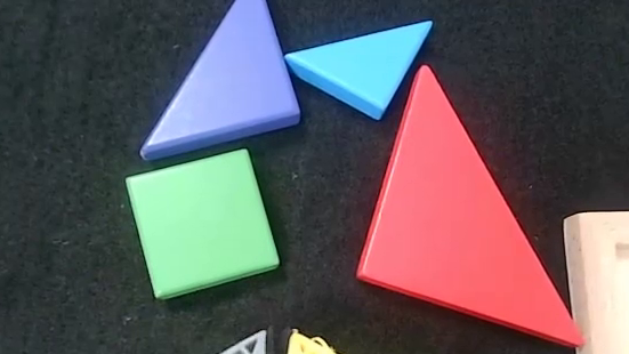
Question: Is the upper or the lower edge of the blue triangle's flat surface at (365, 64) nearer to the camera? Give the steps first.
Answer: Normal (right, down, forward): (0.02, -0.37, -0.93)
Result: the lower edge

